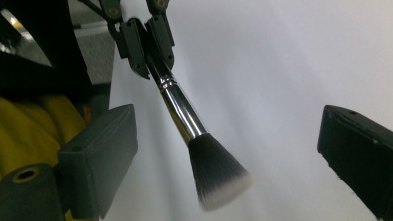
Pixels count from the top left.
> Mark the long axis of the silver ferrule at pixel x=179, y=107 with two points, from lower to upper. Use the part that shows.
x=196, y=138 and x=163, y=76
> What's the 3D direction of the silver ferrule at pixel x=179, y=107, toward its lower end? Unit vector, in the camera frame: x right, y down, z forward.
x=0.43, y=0.73, z=-0.53
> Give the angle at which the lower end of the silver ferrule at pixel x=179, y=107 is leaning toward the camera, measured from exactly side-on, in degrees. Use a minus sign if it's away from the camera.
36
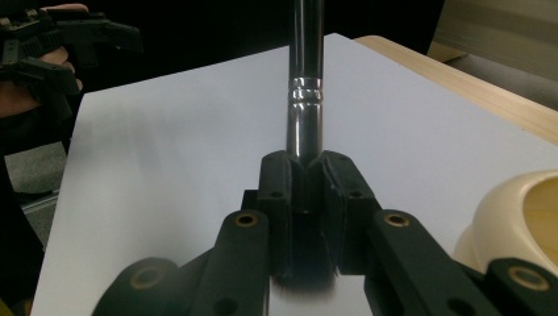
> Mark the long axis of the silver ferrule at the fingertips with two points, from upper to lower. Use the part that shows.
x=304, y=78 and x=305, y=165
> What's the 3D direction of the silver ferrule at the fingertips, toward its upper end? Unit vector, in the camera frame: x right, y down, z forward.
x=-0.02, y=-0.99, z=-0.10
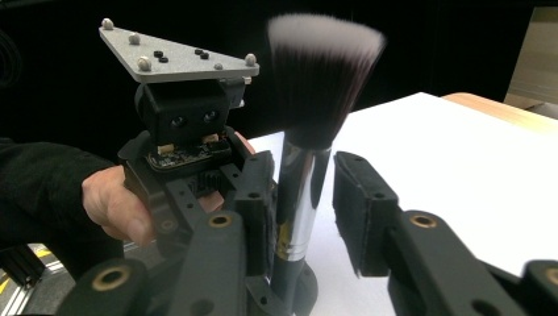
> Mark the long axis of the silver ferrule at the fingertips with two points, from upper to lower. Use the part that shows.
x=307, y=143 and x=287, y=260
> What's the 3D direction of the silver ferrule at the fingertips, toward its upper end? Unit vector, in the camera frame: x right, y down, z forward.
x=0.12, y=-0.90, z=-0.43
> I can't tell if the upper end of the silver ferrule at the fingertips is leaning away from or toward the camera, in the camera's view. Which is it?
toward
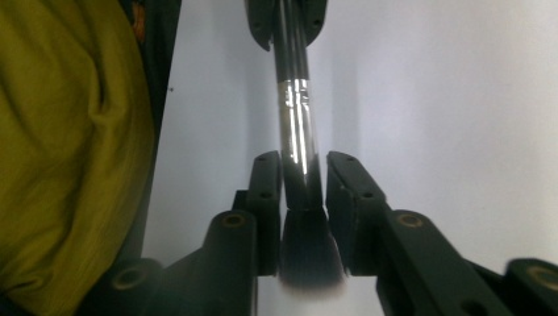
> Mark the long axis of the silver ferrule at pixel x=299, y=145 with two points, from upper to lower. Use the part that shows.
x=290, y=79 and x=307, y=209
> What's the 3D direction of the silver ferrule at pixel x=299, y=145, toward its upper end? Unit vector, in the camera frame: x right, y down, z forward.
x=-0.13, y=-0.99, z=0.03
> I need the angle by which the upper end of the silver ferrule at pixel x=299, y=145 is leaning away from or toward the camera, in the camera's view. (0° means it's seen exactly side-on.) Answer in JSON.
{"direction": "away", "degrees": 4}
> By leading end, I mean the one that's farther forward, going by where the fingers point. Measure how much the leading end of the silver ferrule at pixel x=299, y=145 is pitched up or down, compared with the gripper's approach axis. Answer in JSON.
{"direction": "up", "degrees": 70}
